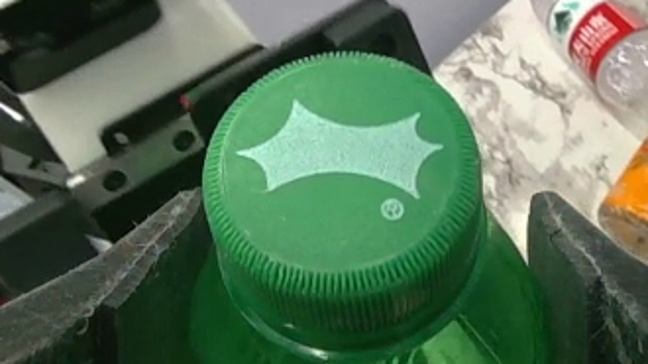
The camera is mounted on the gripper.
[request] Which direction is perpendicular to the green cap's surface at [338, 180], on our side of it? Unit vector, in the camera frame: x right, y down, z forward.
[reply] [-0.10, -0.53, -0.84]
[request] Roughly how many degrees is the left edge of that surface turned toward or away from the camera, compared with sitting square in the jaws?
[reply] toward by 1°
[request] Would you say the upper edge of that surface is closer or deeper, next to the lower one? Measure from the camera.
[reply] deeper
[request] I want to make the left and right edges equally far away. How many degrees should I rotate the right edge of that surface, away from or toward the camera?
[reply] turn it away from the camera by 6°
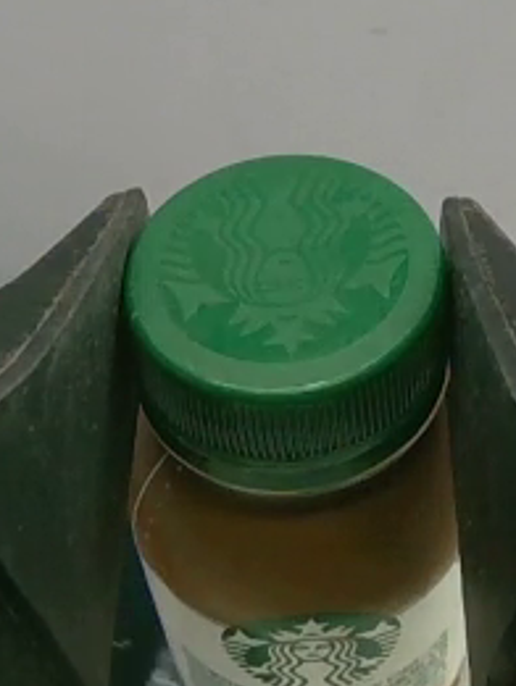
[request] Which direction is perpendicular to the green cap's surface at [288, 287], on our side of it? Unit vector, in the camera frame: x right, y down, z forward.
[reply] [-0.12, -0.59, -0.80]
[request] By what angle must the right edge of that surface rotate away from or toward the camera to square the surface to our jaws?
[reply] turn it away from the camera by 4°
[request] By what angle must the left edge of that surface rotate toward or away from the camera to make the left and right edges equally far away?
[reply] turn it toward the camera by 8°
